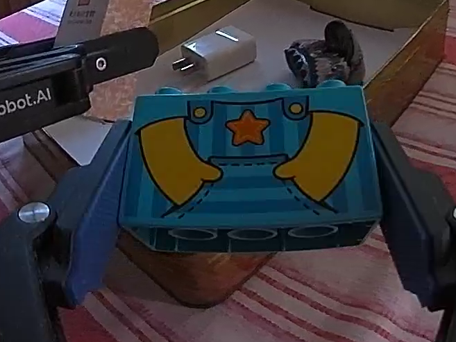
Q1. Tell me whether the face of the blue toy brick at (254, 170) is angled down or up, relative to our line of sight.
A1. up

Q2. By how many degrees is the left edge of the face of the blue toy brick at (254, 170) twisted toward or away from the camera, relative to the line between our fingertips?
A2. 5° away

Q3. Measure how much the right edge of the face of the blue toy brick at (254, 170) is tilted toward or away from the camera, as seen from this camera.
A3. 4° toward

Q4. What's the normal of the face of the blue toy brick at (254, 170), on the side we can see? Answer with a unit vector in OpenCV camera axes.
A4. x=-0.12, y=-0.32, z=-0.94

